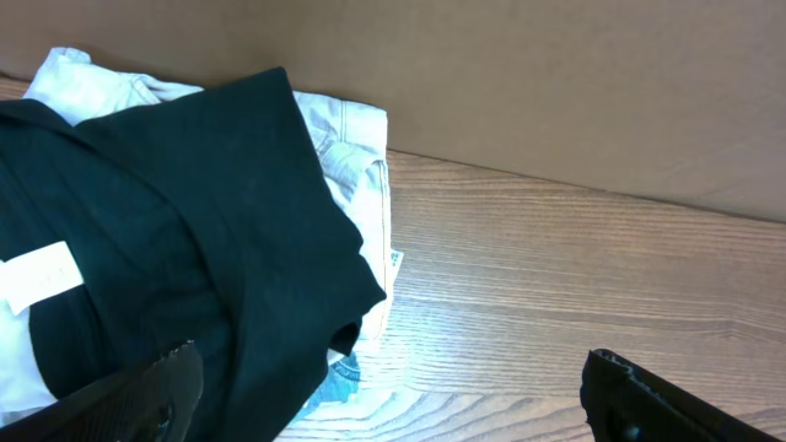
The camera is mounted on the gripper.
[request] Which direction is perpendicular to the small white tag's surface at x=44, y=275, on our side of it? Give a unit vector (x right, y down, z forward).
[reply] (0.45, -0.29, -0.85)
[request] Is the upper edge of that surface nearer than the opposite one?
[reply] no
